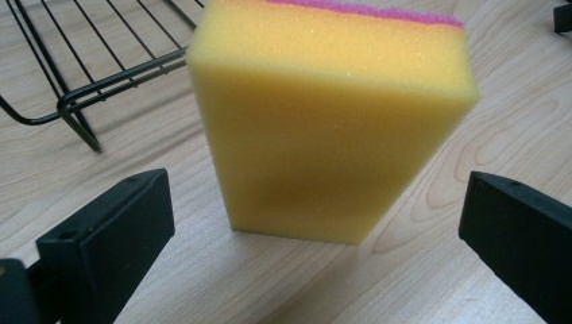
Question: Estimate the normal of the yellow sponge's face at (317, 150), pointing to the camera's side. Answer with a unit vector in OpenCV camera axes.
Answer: [-0.09, 0.83, -0.55]

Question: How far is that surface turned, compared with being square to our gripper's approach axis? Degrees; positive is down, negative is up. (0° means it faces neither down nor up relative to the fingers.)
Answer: 39

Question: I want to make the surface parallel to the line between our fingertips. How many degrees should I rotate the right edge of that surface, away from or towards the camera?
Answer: Turn it away from the camera by 5°

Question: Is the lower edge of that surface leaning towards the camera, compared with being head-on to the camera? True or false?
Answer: False

